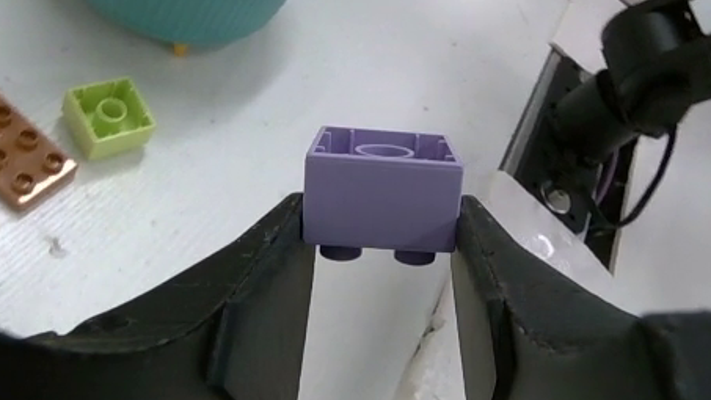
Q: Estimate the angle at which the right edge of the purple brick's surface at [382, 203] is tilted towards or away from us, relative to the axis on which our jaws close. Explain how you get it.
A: Normal (right, down, forward): [-0.06, 0.25, -0.97]
Line between the fingertips: [1.00, 0.00, -0.08]
Result: away by 1 deg
